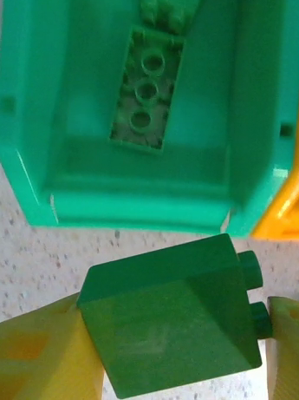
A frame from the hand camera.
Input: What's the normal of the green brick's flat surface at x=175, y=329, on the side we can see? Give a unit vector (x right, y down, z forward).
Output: [-0.04, 0.34, -0.94]
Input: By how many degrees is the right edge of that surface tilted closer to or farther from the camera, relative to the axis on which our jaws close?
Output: Farther from the camera by 4 deg.
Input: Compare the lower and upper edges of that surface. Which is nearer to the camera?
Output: The upper edge.
